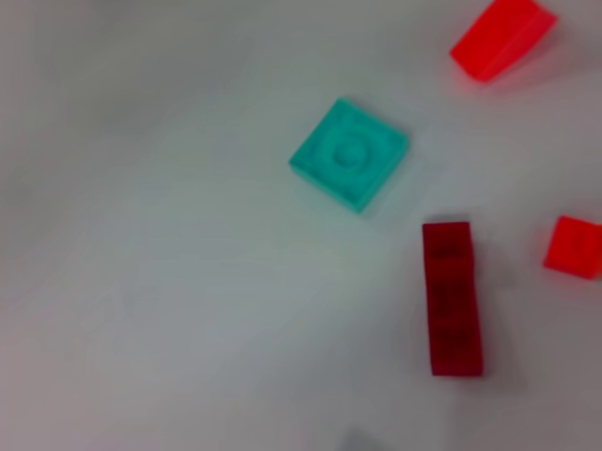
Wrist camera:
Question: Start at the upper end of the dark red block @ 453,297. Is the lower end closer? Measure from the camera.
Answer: Yes

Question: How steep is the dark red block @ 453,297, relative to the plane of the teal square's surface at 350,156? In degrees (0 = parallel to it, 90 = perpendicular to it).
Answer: 1°

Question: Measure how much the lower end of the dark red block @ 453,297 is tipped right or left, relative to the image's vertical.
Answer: Right by 4°

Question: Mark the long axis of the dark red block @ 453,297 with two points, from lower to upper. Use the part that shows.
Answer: 458,377 and 448,221

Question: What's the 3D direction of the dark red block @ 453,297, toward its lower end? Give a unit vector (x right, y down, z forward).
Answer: (-0.02, 0.96, -0.29)

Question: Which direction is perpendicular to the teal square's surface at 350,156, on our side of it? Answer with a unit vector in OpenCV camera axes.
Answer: (-0.17, -0.28, -0.95)

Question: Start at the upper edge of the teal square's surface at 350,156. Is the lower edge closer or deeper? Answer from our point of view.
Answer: Closer

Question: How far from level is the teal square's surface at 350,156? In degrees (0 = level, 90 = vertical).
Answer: 2°

